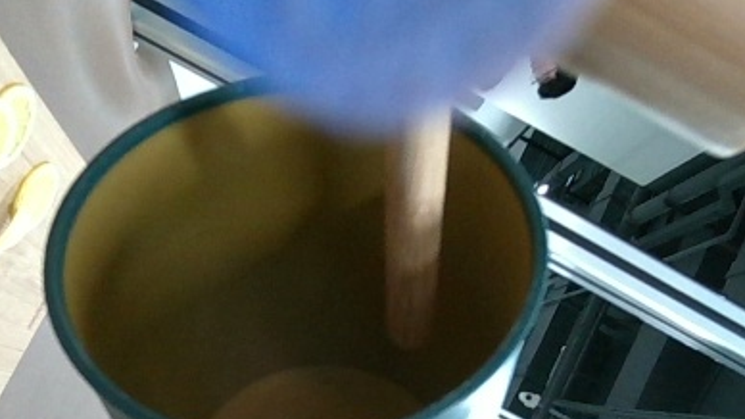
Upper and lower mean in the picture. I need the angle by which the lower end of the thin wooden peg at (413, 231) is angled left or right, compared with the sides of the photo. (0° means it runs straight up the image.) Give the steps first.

Ends: lower (404, 348); upper (423, 108)
Result: Left by 5 deg

